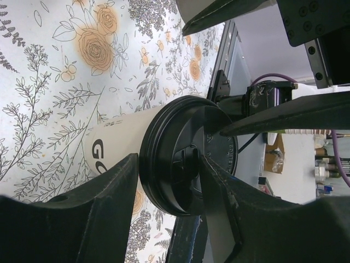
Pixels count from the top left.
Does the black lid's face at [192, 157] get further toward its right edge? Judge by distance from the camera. yep
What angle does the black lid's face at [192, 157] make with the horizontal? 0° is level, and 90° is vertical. 11°
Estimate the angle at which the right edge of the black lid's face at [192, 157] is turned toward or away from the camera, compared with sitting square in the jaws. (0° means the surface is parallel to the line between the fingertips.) 45° away from the camera
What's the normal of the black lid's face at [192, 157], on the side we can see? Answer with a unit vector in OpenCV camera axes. x=0.72, y=0.03, z=-0.69
